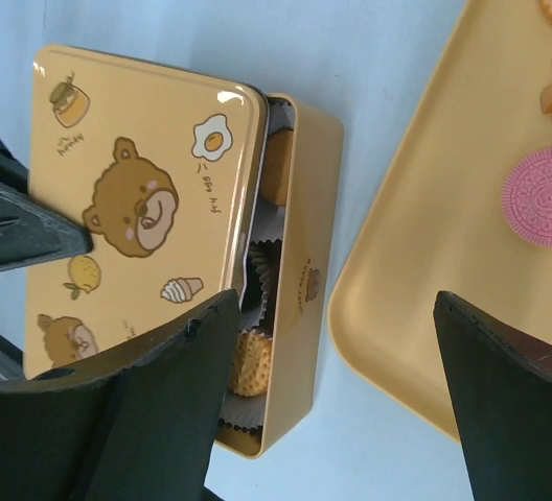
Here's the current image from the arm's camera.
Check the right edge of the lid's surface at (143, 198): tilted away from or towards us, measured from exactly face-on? Towards us.
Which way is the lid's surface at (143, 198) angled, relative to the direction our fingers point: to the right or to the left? To the left.
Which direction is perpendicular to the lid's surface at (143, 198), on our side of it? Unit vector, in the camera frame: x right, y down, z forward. x=-0.47, y=0.15, z=-0.87
